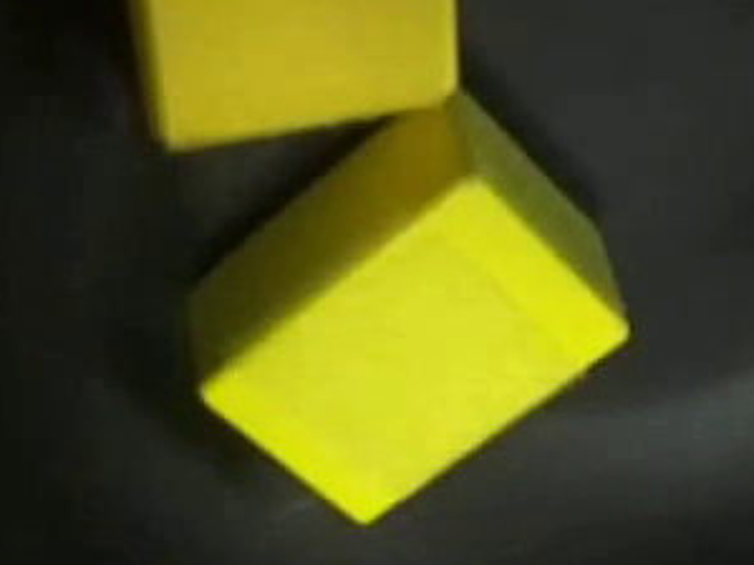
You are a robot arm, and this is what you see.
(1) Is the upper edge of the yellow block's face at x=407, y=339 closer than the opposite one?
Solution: yep
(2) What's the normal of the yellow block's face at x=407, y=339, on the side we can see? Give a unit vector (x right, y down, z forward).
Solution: [0.14, 0.57, -0.81]
